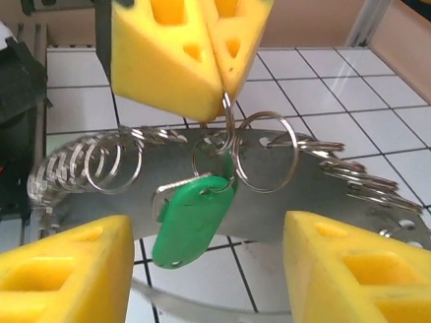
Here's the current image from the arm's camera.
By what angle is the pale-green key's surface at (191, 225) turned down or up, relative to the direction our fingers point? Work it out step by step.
Normal (right, down, forward): x=0.19, y=0.73, z=-0.65
Fingers: x=-0.03, y=-0.60, z=0.80
Result: down by 12°
